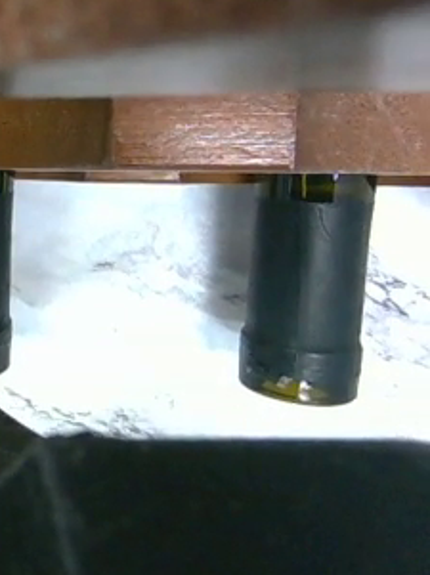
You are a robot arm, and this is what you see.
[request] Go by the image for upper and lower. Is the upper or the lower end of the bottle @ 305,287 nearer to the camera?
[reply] upper
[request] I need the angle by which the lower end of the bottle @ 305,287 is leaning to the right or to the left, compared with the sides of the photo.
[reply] 6 deg left
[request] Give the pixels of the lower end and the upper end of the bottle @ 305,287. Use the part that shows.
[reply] 293,403 and 317,172
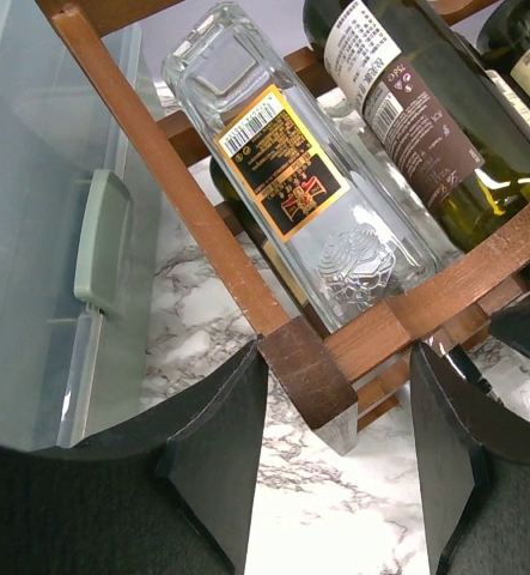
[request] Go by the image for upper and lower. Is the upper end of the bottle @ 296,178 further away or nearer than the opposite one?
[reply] further away
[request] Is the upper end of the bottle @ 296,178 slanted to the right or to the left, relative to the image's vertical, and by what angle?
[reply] 34 deg left
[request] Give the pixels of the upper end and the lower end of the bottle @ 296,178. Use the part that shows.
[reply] 191,24 and 384,307
